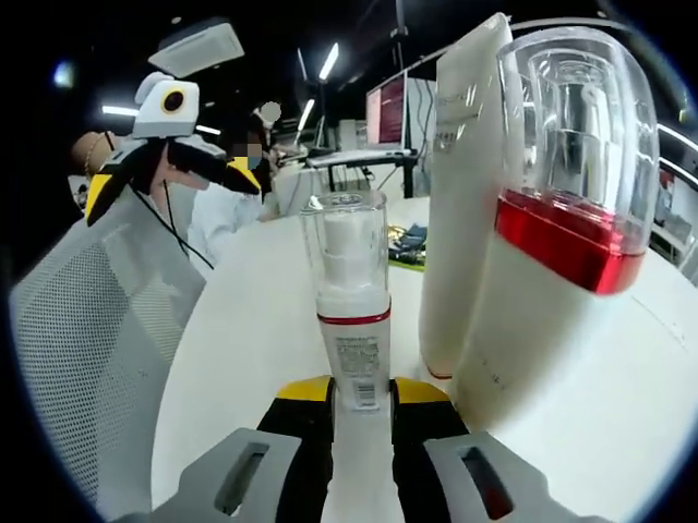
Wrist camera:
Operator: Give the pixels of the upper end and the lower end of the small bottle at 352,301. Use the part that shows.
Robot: 343,192 and 363,410
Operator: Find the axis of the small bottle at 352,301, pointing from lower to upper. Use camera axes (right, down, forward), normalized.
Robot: [-0.08, -0.94, -0.34]
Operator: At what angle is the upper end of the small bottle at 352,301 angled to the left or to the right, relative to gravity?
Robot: To the right by 1°
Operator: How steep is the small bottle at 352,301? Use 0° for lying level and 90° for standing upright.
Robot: 83°
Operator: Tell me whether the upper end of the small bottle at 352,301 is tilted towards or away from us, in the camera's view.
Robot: Towards us
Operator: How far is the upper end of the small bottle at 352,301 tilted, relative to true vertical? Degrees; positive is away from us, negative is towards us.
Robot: 7
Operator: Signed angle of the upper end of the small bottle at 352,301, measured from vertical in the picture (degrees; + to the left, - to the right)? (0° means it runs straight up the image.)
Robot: 5
